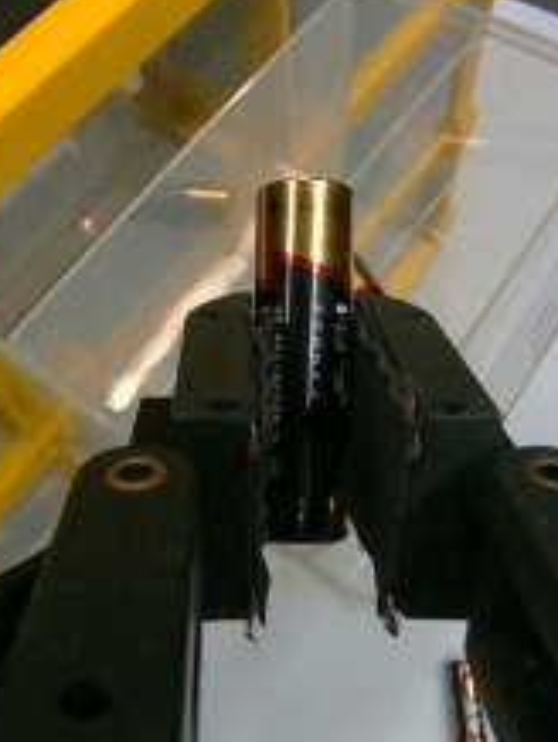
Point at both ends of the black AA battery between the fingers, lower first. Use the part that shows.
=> [309, 540] and [308, 181]
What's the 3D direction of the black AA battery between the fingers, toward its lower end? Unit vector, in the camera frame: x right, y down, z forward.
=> x=0.00, y=1.00, z=0.01
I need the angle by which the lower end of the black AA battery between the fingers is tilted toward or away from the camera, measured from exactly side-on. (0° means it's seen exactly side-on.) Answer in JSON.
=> {"direction": "toward", "degrees": 1}
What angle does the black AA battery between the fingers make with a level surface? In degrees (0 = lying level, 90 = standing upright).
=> 24°.
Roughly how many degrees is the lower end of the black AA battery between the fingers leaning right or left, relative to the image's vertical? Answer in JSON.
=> {"direction": "none", "degrees": 0}
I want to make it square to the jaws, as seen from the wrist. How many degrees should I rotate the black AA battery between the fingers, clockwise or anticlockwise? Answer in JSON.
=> {"turn": "none", "degrees": 0}
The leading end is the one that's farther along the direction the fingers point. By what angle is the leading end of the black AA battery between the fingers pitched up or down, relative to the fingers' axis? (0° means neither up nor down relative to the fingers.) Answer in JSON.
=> {"direction": "up", "degrees": 70}
